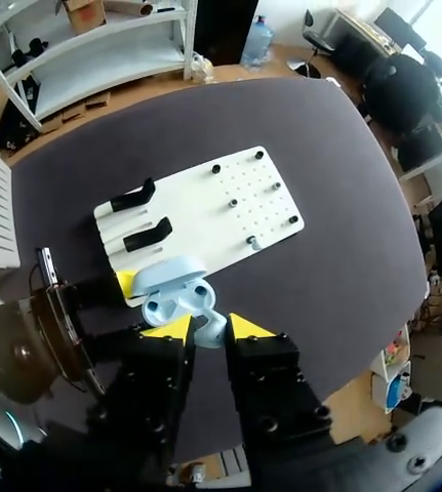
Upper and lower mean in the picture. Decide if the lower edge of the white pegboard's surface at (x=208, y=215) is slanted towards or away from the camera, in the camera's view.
Towards.
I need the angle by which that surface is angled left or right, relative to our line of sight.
7 deg right.
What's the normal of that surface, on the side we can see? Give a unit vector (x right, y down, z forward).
x=0.17, y=-0.13, z=-0.98
